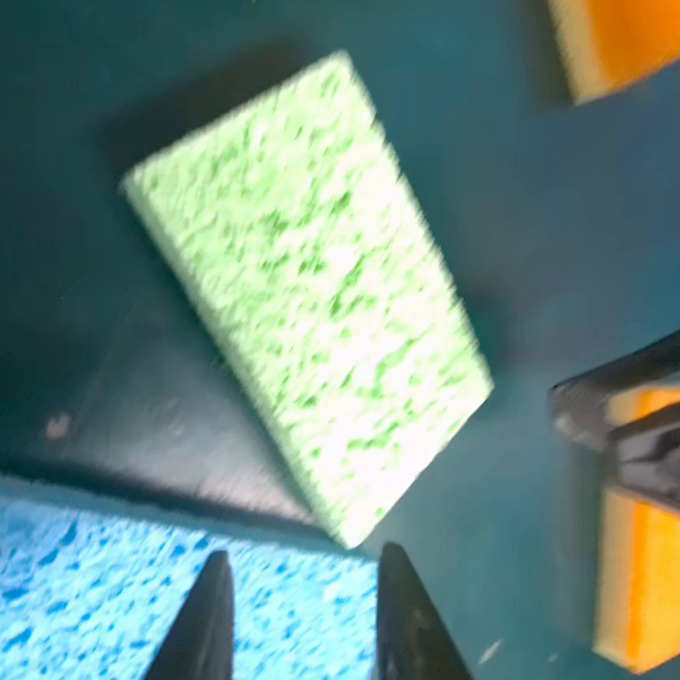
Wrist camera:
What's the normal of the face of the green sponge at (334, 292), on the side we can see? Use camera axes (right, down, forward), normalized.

[0.52, 0.16, -0.84]

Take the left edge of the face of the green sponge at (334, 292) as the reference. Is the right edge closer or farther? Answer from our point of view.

farther

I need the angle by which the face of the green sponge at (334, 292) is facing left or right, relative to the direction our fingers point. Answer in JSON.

{"direction": "right", "degrees": 30}

